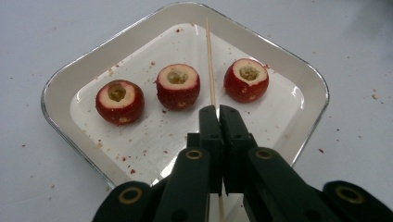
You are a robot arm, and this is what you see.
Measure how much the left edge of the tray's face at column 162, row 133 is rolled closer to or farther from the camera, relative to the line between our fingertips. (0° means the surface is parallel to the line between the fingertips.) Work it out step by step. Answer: Normal (right, down, forward): x=0.07, y=-0.50, z=-0.86
Line between the fingertips: x=1.00, y=0.00, z=0.00
Result: 4° closer to the camera
